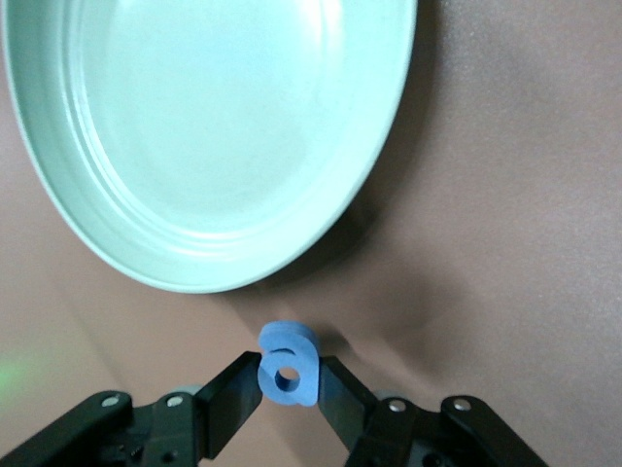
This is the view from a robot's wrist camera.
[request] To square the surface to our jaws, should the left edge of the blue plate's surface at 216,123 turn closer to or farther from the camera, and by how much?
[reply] turn it 24 degrees closer to the camera
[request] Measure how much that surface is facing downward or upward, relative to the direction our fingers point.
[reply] 5 degrees downward
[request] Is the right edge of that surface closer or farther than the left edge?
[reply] closer
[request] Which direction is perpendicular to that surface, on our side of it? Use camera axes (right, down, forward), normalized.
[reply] [-0.42, 0.15, -0.90]
